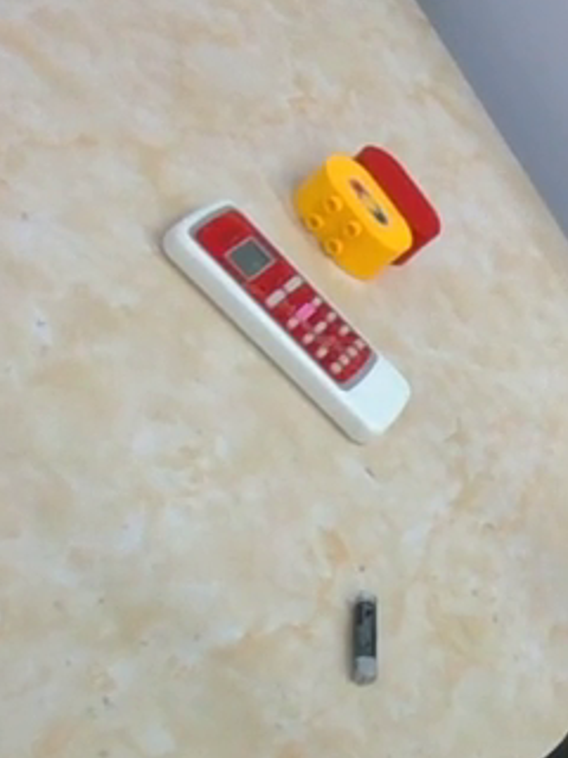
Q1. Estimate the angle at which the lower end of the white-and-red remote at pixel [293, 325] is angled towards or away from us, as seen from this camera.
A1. 2 degrees towards us

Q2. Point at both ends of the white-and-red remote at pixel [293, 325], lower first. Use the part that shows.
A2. [389, 424] and [187, 216]

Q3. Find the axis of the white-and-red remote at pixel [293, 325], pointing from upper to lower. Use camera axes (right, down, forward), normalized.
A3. [0.68, 0.73, 0.00]

